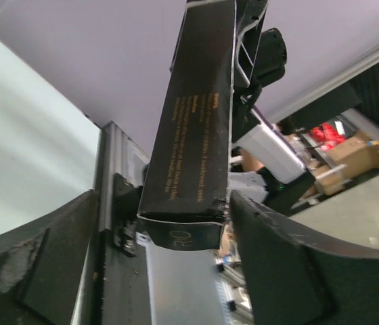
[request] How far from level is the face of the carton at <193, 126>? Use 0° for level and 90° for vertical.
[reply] 67°.
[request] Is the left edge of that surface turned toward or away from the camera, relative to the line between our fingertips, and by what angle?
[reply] 10° away from the camera.
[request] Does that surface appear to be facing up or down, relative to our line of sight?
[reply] Up.
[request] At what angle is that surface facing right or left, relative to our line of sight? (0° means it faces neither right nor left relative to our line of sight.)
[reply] 7° left.
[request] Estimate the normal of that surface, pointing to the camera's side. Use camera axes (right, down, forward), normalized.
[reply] x=-0.10, y=-0.55, z=-0.83
